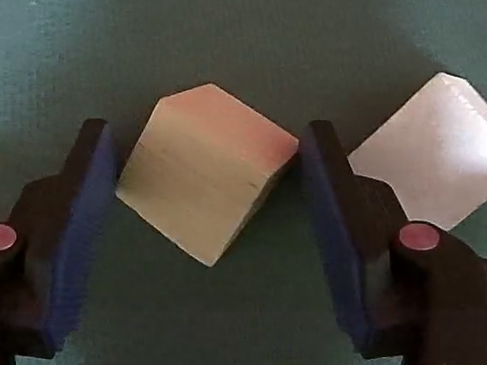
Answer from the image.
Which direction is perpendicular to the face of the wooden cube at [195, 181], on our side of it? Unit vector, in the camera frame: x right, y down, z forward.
x=-0.35, y=0.29, z=-0.89

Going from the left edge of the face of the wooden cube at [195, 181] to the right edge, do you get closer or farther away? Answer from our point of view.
closer

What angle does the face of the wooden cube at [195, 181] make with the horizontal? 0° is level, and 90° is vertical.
46 degrees

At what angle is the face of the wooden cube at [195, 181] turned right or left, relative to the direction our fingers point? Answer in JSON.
{"direction": "left", "degrees": 25}

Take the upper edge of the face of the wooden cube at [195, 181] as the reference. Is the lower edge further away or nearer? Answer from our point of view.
further away

